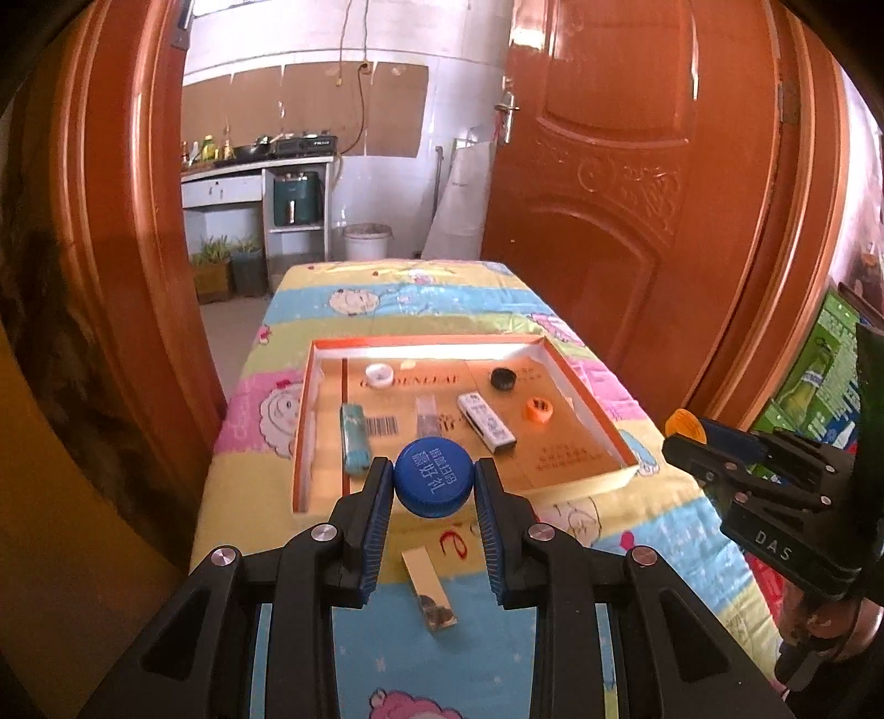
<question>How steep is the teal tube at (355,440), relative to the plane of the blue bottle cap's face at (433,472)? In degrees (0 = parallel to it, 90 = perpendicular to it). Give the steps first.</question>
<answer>Ends: upper (352,403); lower (358,476)
Axis, lower to upper (right, down, forward): [-0.24, -0.52, 0.82]
Other normal: [0.03, -0.63, -0.78]
Result: 18°.</answer>
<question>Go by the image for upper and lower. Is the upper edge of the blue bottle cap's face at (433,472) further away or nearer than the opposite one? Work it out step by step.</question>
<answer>Normal (right, down, forward): [0.03, -0.63, -0.78]
Result: Further away.</answer>
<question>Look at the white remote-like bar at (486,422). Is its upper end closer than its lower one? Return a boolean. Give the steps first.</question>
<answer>Ends: upper (462,393); lower (509,452)
Axis, lower to upper (right, down, forward): [-0.43, -0.52, 0.74]
Result: False</answer>
